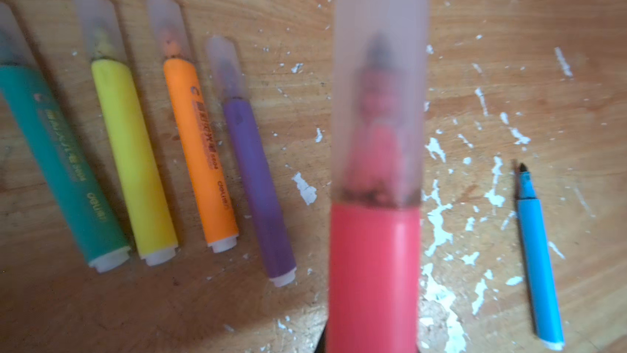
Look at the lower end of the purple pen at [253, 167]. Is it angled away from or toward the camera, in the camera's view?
toward the camera

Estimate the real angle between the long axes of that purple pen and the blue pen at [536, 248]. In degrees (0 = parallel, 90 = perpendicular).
13°

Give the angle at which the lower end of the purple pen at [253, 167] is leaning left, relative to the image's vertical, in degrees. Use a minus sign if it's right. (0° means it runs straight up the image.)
-15

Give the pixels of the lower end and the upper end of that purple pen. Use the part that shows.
[285, 285] and [218, 35]

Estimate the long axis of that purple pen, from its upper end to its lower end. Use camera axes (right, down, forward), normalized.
(0.29, 0.95, -0.08)

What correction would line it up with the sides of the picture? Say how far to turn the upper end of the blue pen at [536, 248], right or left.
turn it right by 10°

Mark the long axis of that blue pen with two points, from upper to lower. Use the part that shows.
[521, 163] and [554, 350]

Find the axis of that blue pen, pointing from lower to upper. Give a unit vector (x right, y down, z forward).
(-0.07, -0.99, 0.13)

